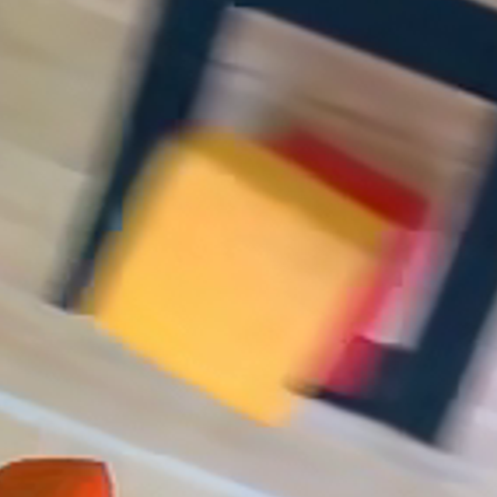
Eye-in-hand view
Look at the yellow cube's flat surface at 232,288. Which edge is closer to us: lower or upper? Upper
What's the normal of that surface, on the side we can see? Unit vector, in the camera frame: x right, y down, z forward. [-0.18, 0.20, -0.96]
